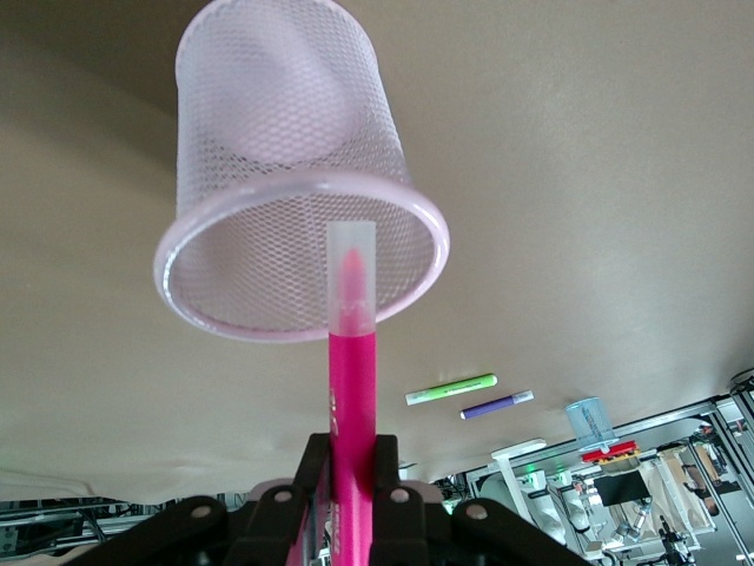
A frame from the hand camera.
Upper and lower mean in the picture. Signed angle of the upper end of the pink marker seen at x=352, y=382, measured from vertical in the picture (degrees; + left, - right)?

0

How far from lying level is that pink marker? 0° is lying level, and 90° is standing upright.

53 deg

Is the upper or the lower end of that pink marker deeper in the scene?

the lower end

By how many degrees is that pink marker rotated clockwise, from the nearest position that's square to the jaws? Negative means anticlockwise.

2

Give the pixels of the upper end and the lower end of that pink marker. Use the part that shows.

x=352, y=222 and x=352, y=565

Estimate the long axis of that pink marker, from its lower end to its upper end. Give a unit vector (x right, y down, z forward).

[0.01, -1.00, -0.09]

